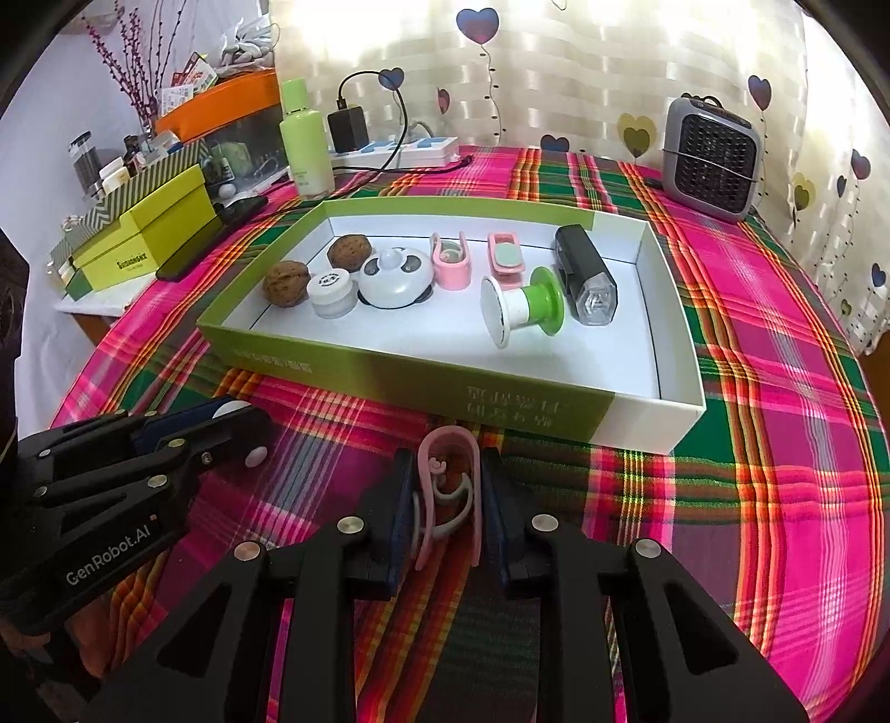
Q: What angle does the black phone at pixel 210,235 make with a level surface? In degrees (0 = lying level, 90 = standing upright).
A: 4 deg
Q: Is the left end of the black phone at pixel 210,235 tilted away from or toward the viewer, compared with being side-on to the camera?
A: toward
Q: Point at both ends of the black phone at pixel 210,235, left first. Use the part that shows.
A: 160,283 and 264,193
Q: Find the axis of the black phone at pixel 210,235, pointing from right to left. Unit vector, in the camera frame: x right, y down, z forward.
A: x=-0.43, y=0.74, z=-0.52
